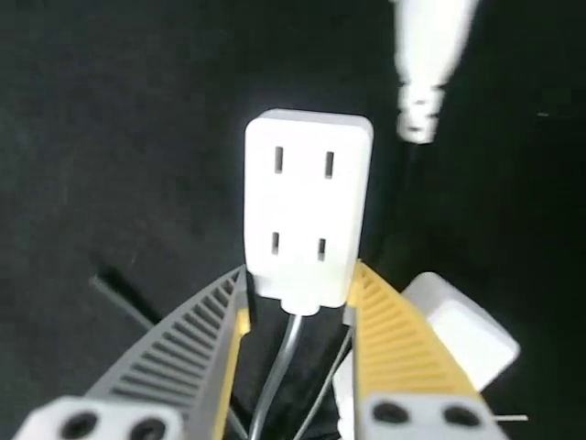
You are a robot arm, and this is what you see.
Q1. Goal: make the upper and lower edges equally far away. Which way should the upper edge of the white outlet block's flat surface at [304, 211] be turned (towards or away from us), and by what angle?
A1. turn it 20 deg away from us

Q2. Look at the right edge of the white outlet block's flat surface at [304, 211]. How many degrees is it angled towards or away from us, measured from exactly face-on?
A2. 10 deg towards

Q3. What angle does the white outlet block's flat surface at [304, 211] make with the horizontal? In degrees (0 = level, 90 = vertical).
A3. 7 deg

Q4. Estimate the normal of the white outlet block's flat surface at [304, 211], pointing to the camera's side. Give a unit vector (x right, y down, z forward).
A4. x=-0.18, y=0.36, z=-0.91

